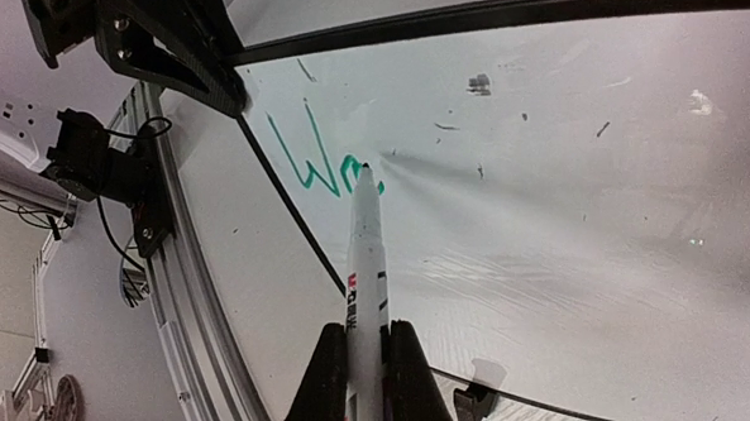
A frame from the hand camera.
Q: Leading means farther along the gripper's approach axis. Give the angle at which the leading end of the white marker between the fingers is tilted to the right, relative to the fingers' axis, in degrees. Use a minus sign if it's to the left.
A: 0
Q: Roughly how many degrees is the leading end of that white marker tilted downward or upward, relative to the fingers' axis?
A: upward by 7°
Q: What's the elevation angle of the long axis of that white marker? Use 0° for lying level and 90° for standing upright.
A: 24°
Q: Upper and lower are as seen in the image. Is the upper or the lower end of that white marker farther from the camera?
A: the upper end
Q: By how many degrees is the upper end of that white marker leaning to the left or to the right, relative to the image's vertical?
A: 0°
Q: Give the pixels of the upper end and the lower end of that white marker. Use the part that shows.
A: [366, 164] and [365, 420]
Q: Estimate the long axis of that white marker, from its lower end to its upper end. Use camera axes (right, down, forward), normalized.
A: (-0.01, -0.71, 0.71)
